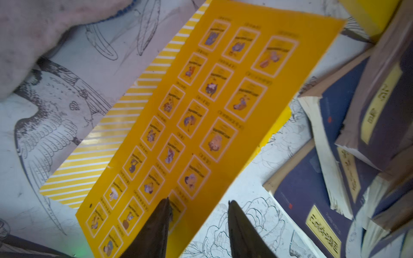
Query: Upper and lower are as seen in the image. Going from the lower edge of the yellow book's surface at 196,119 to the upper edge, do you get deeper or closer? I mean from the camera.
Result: Deeper
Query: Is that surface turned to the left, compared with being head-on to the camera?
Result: Yes
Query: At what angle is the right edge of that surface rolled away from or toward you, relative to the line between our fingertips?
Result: 29 deg toward me
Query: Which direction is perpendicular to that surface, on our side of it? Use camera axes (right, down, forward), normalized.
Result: [-0.44, -0.23, -0.87]
